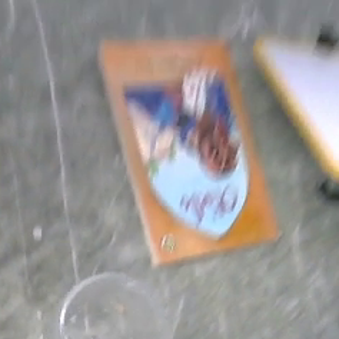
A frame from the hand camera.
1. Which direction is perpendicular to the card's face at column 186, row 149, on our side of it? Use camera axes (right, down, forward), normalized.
(0.35, -0.36, -0.86)
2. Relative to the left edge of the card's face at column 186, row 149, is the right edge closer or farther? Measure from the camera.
farther
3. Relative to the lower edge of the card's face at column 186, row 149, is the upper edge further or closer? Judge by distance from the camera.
further
